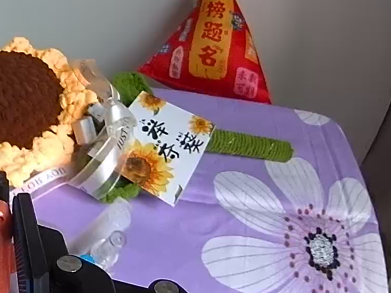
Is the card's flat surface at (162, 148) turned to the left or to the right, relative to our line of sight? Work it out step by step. Normal (right, down, forward): [0.30, -0.64, -0.71]
Result: right
